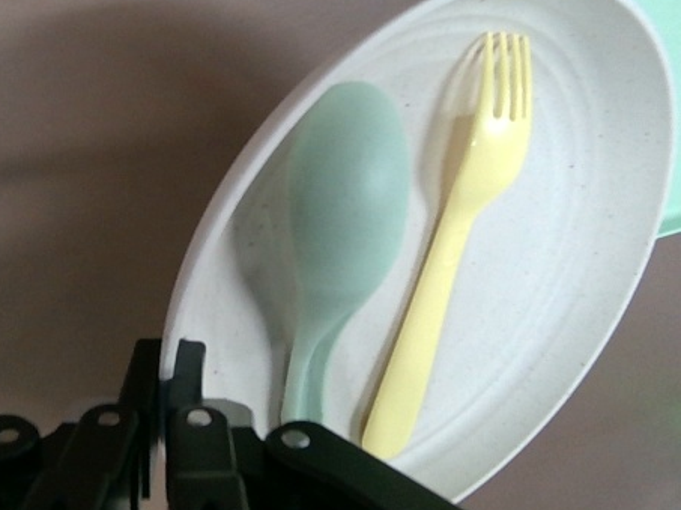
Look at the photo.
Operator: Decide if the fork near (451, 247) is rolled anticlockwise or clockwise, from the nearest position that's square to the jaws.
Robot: clockwise
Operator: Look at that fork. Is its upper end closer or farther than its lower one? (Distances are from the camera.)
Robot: closer
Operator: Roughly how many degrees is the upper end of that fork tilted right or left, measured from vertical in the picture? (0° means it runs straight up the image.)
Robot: 21 deg right
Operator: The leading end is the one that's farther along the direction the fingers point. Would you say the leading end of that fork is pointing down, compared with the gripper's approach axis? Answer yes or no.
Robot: yes
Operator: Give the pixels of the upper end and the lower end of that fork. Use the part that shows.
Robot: (531, 36) and (372, 453)
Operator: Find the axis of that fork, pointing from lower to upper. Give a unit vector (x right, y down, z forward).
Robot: x=0.28, y=-0.87, z=-0.40
